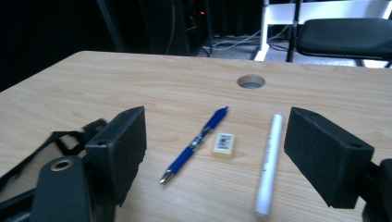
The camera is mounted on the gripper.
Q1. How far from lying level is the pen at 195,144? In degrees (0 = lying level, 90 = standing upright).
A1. 0°

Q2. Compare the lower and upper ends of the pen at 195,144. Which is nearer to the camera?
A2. lower

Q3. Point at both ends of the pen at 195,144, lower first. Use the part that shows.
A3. 161,184 and 227,106

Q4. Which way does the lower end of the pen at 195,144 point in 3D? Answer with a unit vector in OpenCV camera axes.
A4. [-0.57, 0.57, -0.60]

